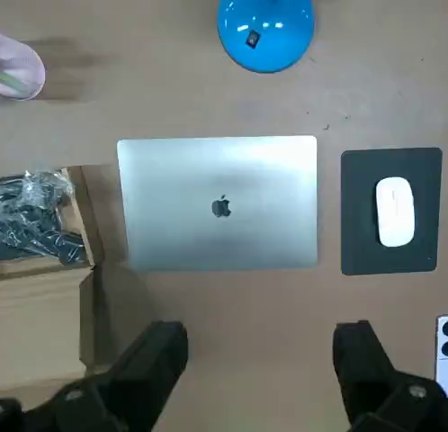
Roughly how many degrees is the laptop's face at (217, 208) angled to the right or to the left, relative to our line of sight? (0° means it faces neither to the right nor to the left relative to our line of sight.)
To the left by 9 degrees
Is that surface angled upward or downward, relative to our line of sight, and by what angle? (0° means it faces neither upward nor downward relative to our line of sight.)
Downward by 10 degrees
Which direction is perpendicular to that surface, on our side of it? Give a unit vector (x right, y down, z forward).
[-0.13, 0.20, -0.97]
